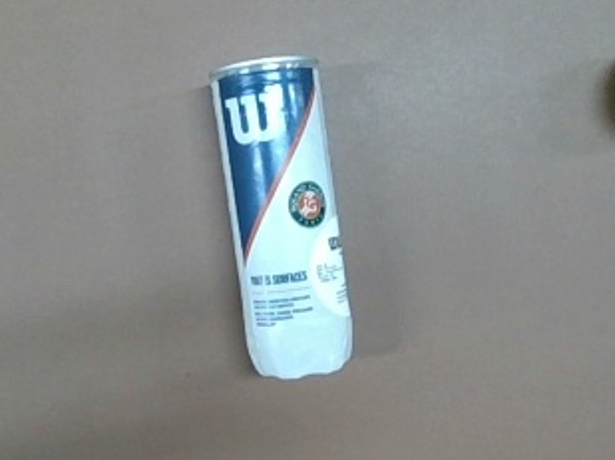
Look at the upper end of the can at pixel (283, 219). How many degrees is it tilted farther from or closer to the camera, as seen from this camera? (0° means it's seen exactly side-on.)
closer by 3 degrees
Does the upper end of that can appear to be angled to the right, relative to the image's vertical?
no
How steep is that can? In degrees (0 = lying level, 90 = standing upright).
1 degree
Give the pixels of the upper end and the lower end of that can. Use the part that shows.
(258, 58) and (308, 376)
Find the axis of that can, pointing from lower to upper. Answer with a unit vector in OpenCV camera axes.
[-0.15, -0.99, -0.07]
